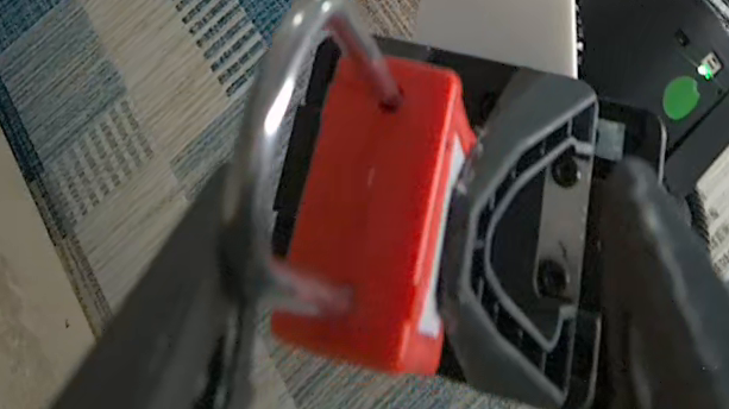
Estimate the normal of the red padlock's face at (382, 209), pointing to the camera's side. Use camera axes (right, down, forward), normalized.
x=-0.12, y=-0.13, z=-0.98
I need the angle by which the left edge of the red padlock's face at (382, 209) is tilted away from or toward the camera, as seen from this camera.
Away by 6 degrees
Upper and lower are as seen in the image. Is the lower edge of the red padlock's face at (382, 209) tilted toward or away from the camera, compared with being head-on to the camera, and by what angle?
Toward by 7 degrees
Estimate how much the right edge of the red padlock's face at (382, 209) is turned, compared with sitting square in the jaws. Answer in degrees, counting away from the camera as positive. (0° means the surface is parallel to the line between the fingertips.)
-3
